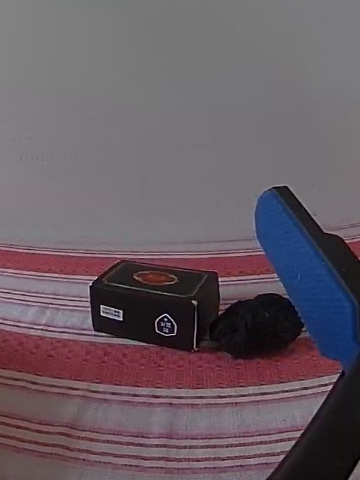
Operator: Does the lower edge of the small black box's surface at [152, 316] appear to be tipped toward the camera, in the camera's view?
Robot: no
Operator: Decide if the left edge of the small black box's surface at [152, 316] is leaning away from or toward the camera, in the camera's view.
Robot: away
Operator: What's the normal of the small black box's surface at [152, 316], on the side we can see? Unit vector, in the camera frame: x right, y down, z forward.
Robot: (-0.32, 0.30, -0.90)
